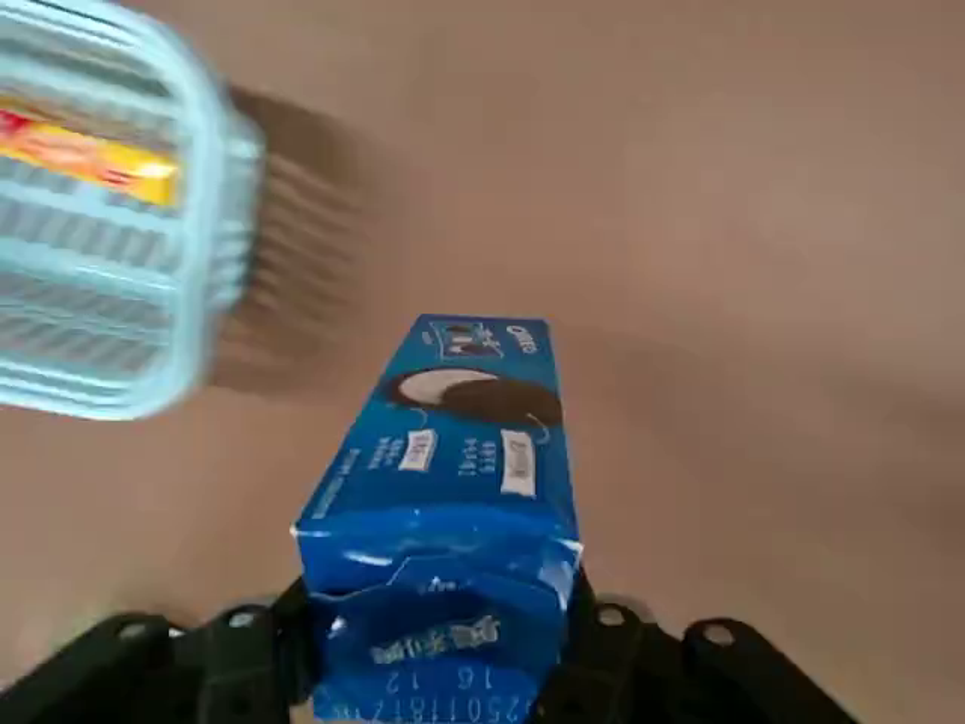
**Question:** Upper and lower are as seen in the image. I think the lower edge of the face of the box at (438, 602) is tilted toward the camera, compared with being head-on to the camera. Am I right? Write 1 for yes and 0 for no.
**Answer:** 0

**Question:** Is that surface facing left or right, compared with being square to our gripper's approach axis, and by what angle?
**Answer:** left by 2°

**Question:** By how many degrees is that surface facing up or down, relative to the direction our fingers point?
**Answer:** down by 6°

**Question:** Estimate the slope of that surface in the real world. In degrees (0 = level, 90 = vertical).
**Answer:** 9°

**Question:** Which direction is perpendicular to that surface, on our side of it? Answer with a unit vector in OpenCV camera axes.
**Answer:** (-0.05, 0.21, -0.98)

